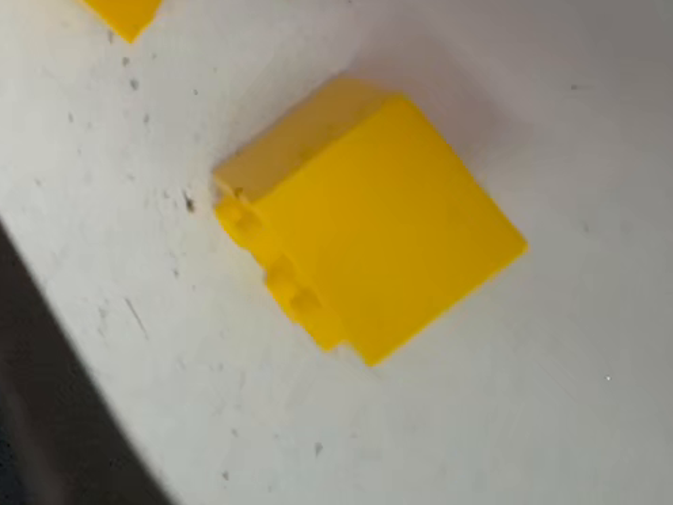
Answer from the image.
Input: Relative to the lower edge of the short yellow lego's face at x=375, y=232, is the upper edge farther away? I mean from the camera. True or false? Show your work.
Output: Normal (right, down, forward): (0.33, 0.20, -0.92)
Result: false
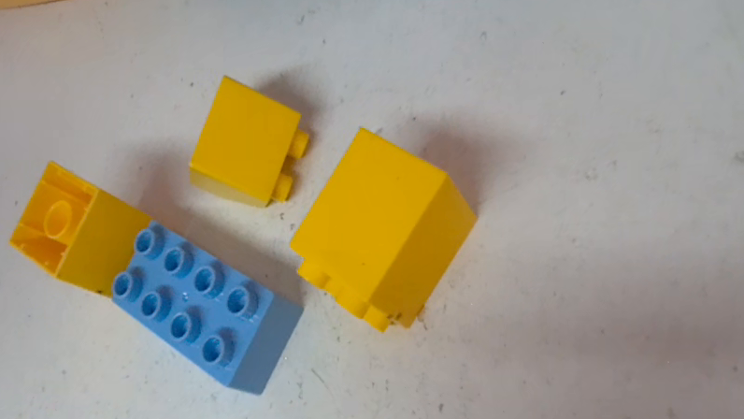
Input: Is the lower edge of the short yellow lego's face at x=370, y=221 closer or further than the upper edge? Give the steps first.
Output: Normal (right, down, forward): (-0.41, -0.37, -0.83)
Result: closer
